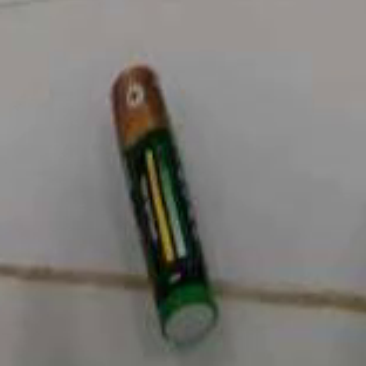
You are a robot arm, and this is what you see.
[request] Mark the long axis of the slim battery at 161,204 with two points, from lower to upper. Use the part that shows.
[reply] 194,341 and 128,69
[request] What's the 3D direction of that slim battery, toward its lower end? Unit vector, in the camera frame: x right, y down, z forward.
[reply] (0.27, 0.76, -0.59)
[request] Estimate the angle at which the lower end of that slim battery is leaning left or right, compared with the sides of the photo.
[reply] 14 degrees right.
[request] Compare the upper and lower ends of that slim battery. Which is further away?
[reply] Upper.
